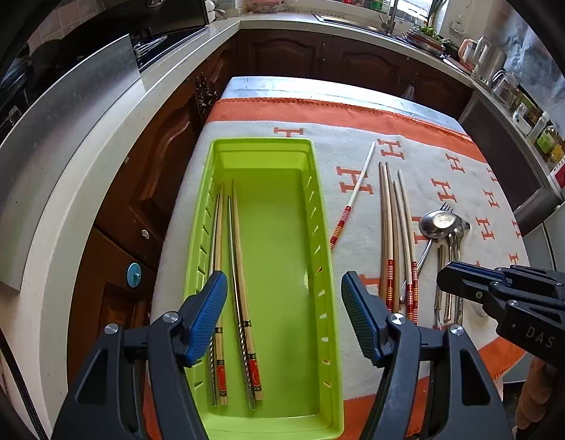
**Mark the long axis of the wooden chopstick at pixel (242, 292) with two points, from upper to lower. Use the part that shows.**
(234, 182) and (259, 400)

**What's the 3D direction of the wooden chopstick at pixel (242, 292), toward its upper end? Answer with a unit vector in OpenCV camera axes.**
(-0.16, -0.86, 0.48)

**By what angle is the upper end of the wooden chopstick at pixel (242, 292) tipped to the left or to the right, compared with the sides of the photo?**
To the left by 7 degrees.

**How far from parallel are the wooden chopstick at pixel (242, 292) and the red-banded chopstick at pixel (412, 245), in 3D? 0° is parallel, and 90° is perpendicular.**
20 degrees.

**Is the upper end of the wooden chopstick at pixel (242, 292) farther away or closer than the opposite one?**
Farther away.

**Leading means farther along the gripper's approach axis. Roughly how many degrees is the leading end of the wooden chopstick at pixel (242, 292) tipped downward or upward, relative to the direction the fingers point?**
Upward by 46 degrees.

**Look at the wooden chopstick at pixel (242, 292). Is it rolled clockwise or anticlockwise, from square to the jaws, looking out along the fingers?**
Anticlockwise.

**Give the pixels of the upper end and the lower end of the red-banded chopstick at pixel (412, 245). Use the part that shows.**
(398, 169) and (414, 323)

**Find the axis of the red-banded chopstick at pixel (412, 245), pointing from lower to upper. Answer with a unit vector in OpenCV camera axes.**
(0.19, -0.83, 0.53)

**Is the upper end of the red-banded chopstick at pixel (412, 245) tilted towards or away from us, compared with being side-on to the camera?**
Away from us.

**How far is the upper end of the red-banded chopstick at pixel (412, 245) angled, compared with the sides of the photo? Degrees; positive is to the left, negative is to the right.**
6

